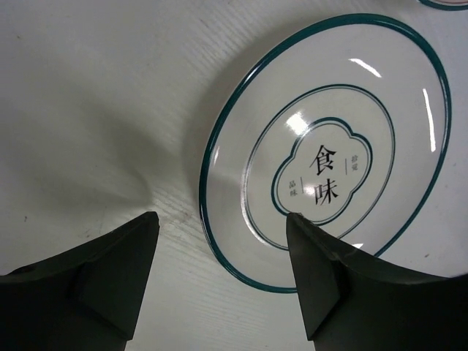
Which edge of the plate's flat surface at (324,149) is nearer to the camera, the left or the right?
the left edge
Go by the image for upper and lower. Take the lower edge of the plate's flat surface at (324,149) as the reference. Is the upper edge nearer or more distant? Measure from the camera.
nearer
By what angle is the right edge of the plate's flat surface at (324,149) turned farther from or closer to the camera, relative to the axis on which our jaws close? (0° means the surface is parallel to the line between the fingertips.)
farther from the camera by 20°
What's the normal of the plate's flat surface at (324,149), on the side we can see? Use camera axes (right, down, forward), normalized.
[0.34, 0.39, -0.85]
